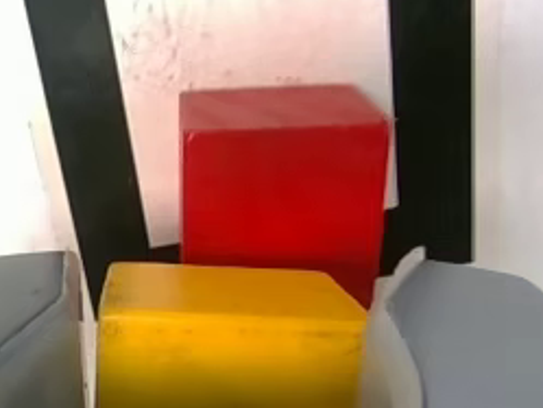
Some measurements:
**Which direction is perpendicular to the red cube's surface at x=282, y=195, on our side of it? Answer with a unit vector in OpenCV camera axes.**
[0.13, 0.25, -0.96]

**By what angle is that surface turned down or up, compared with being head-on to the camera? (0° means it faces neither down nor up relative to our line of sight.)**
Down by 14°.

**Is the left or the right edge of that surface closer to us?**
The left edge.

